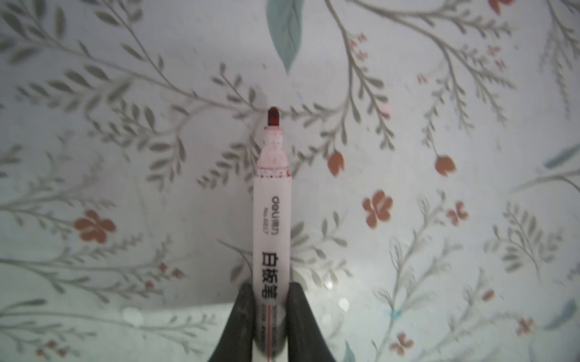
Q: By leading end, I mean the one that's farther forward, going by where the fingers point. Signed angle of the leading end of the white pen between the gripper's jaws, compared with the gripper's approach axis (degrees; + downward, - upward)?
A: -66
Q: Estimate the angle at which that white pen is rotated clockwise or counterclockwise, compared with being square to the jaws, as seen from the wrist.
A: 1 degree CW
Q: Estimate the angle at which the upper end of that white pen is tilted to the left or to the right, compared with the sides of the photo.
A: 1 degree right
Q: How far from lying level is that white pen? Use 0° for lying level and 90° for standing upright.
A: 7 degrees
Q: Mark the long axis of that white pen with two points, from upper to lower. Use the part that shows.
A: (x=273, y=107) and (x=269, y=360)
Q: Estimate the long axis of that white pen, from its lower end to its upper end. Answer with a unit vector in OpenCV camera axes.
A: x=0.02, y=-1.00, z=-0.06
